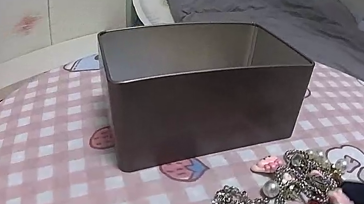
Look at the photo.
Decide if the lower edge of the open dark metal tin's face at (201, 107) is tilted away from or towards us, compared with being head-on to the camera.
Away
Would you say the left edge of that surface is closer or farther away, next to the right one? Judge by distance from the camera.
Closer
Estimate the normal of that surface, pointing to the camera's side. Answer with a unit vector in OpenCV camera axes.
(0.32, 0.52, -0.79)
